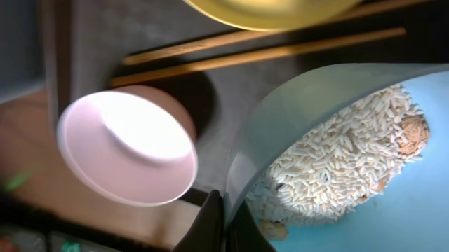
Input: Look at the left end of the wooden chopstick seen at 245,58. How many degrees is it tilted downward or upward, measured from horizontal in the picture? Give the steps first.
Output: Ends: left 110,83; right 405,30
Result: Down by 10°
